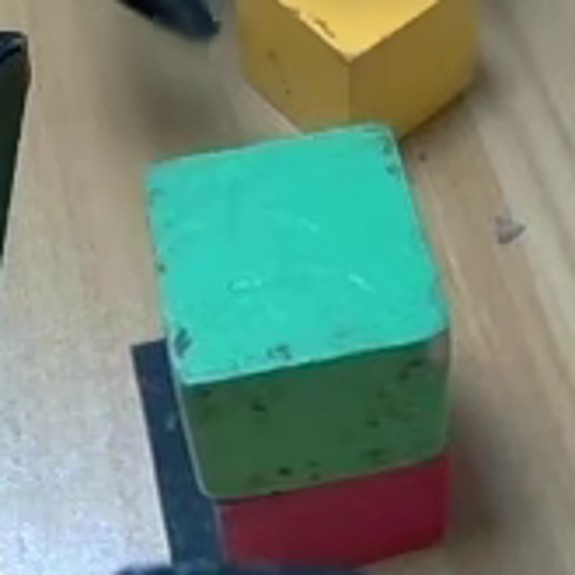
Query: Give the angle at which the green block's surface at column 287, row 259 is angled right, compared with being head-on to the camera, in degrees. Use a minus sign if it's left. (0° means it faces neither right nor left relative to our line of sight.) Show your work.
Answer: Normal (right, down, forward): [-0.07, -0.57, -0.82]
Result: -5
